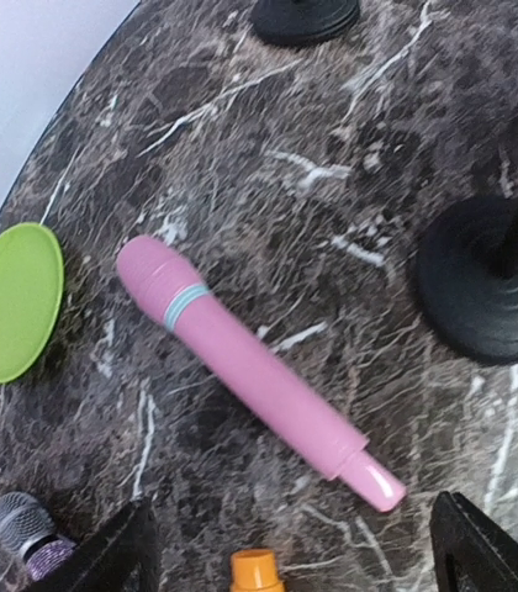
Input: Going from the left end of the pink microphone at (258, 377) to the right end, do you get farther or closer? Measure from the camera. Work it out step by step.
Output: Ends: right (396, 503); left (128, 243)
Axis, left to right (right, down, forward): x=0.69, y=0.63, z=-0.34
Result: Closer.
